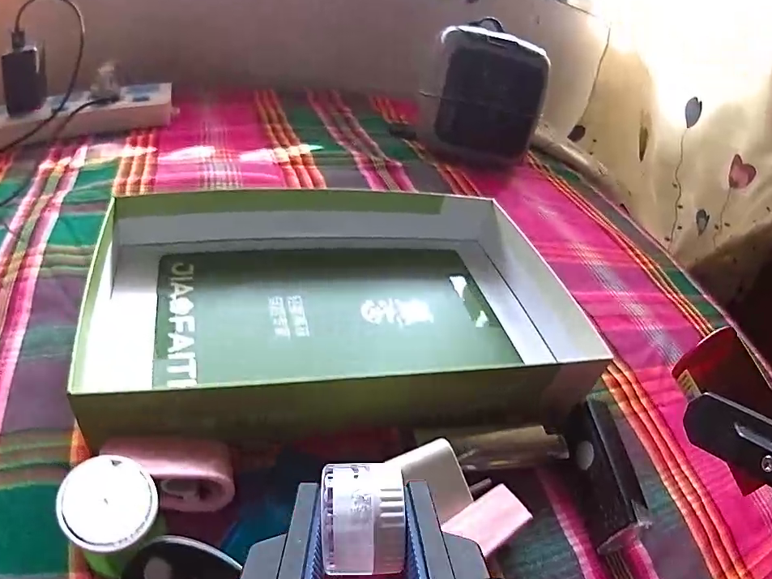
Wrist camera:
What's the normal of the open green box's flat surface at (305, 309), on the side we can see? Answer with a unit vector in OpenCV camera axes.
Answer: [0.22, -0.77, -0.60]
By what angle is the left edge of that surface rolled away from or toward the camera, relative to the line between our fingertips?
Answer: toward by 9°
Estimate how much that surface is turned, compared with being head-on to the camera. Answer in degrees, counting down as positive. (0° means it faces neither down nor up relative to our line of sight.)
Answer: -49
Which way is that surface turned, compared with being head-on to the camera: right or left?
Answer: right
